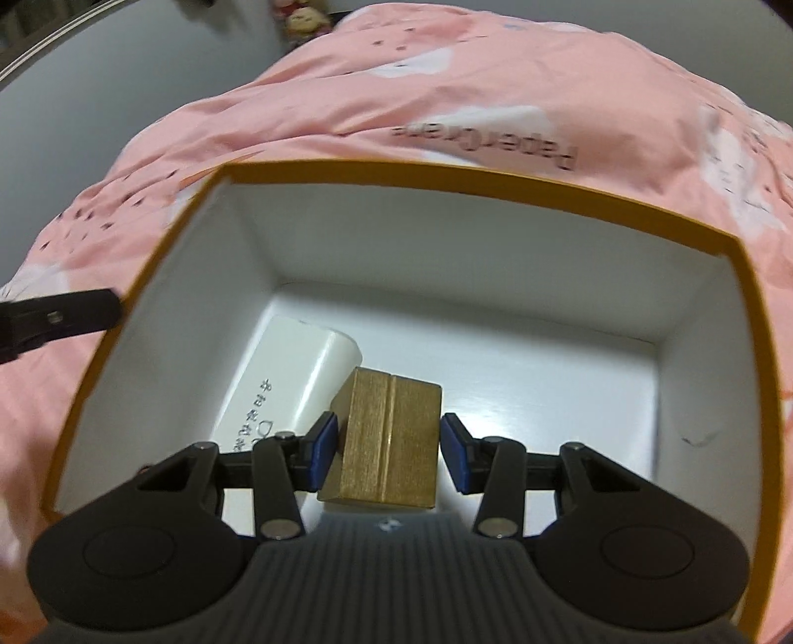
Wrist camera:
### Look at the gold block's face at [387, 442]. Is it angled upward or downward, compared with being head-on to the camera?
upward

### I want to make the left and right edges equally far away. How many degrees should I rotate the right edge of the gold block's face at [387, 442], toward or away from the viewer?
turn it toward the viewer by 19 deg

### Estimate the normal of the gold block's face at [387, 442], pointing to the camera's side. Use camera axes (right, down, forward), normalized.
x=0.35, y=-0.43, z=-0.83

